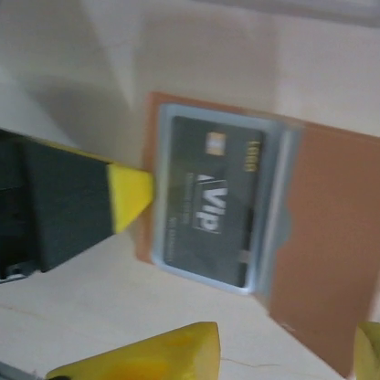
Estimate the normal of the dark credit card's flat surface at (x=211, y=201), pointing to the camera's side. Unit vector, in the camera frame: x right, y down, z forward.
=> x=-0.50, y=0.15, z=-0.85
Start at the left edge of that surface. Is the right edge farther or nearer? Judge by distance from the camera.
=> nearer
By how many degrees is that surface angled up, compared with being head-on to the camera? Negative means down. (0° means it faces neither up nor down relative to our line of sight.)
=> -12
